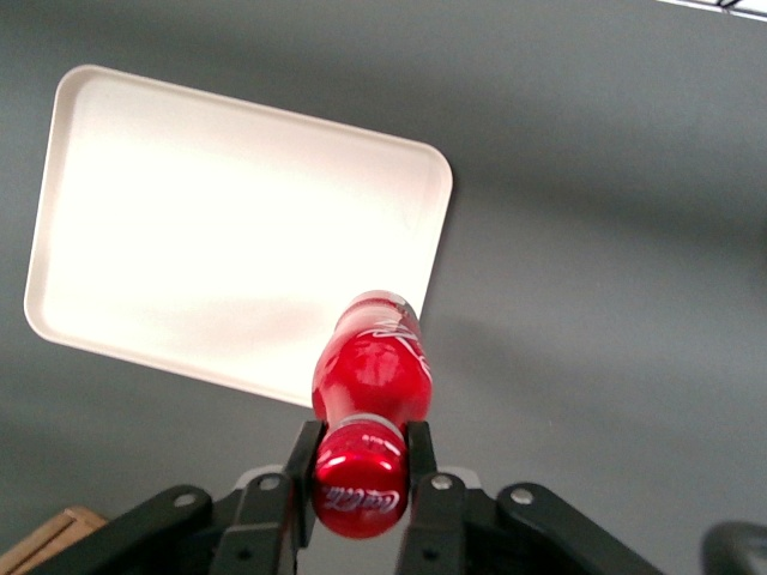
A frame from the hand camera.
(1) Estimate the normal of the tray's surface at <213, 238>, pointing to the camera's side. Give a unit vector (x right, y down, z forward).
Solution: (-0.04, 0.11, -0.99)
